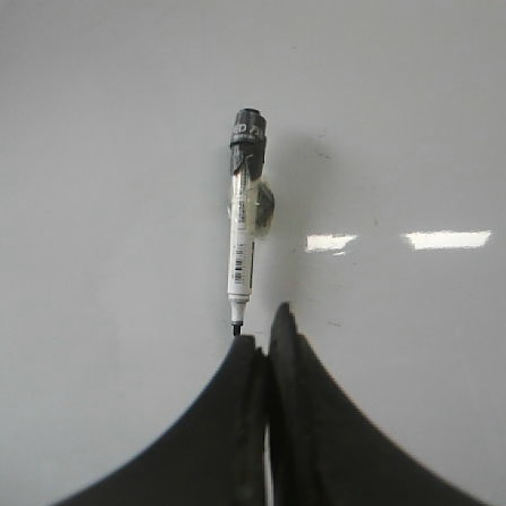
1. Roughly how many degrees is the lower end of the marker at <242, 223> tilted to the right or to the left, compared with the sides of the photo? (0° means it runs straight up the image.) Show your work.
Ends: lower <235, 335>; upper <250, 109>
Result: To the left by 4 deg
